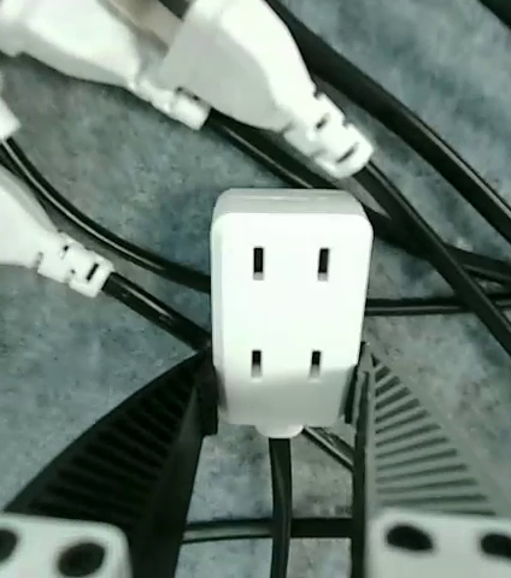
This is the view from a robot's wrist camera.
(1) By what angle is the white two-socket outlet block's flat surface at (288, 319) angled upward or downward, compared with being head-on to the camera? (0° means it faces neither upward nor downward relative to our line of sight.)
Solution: Downward by 33°
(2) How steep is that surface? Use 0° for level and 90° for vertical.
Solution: 5°
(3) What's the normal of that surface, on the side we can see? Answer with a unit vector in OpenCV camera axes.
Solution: [-0.05, 0.50, -0.86]
